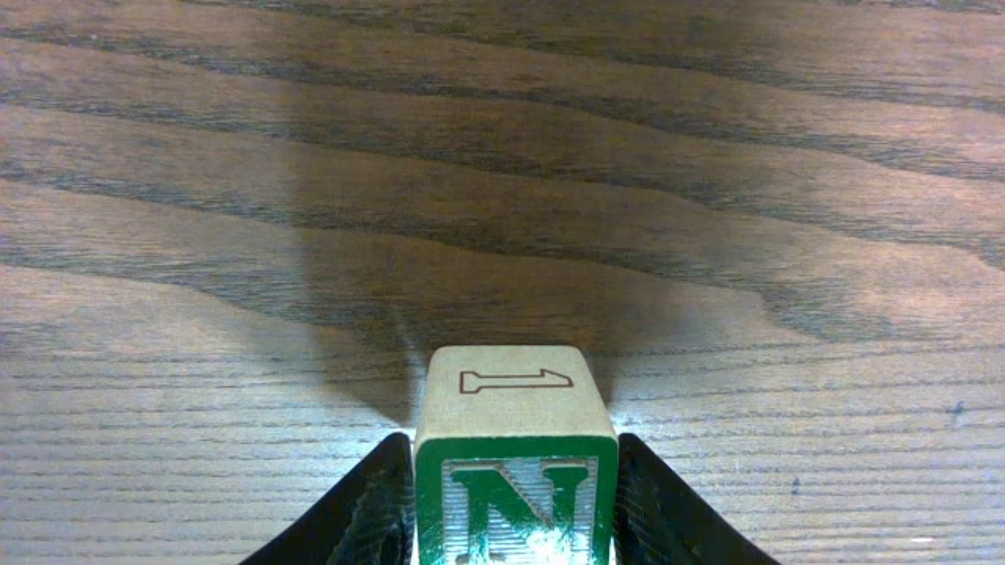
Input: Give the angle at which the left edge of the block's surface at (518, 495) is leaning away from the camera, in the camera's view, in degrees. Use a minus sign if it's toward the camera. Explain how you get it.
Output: Normal (right, down, forward): x=0.08, y=0.25, z=-0.96
Result: -8
